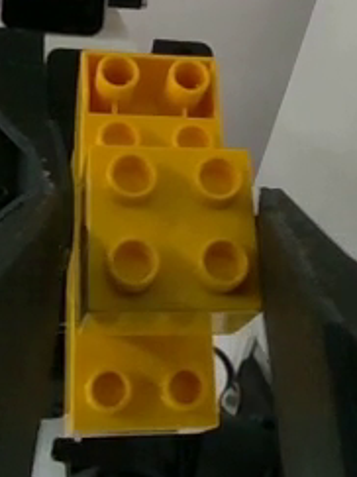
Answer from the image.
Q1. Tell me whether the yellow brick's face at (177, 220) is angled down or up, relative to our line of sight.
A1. Up

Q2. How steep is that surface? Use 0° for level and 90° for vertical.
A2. 77°

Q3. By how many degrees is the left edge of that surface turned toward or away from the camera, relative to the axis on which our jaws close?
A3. Toward the camera by 5°

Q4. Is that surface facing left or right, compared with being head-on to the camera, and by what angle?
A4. Right by 4°

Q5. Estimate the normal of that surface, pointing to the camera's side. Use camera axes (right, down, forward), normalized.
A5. (0.07, -0.27, -0.96)

